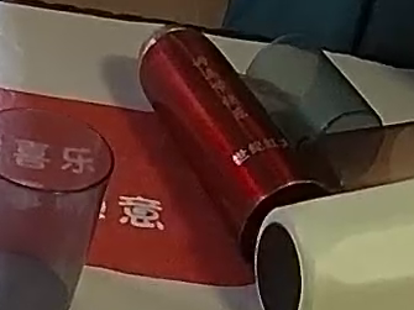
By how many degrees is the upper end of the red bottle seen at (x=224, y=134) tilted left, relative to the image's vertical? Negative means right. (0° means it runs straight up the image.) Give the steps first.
Ends: upper (x=157, y=33); lower (x=286, y=236)
Result: 33
